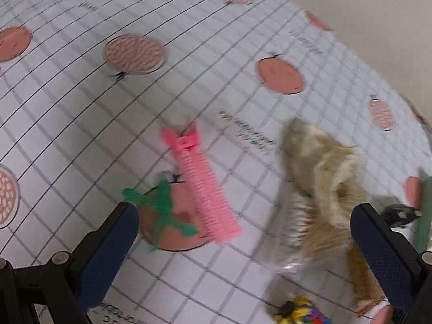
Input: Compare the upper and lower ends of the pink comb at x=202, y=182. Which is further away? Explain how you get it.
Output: Ends: upper x=176, y=122; lower x=230, y=240
Axis, lower to upper (right, down, forward): x=-0.42, y=-0.88, z=0.22
Result: the upper end
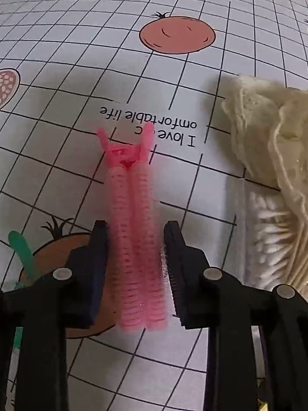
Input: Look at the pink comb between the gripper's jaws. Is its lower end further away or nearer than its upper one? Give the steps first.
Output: Ends: lower x=145, y=330; upper x=124, y=125
Axis, upper to lower (right, down, forward): x=0.12, y=0.96, z=-0.25
Result: nearer
